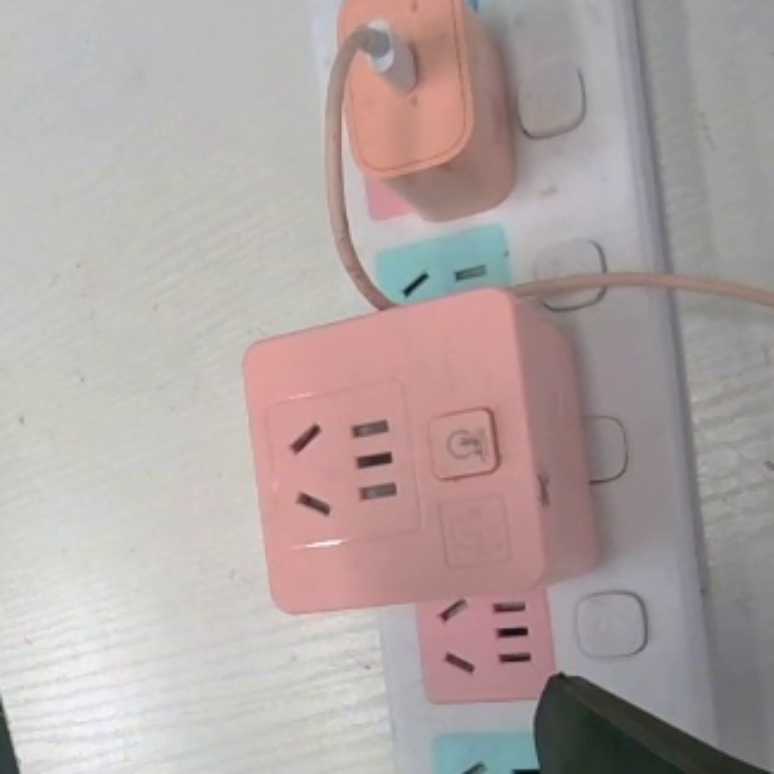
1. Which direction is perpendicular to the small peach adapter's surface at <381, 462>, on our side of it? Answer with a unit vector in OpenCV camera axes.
[-0.33, -0.10, -0.94]
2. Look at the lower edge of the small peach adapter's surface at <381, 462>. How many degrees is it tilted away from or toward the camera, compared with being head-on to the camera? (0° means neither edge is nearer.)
2° toward
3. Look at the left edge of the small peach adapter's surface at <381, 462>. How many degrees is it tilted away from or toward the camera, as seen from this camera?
19° away
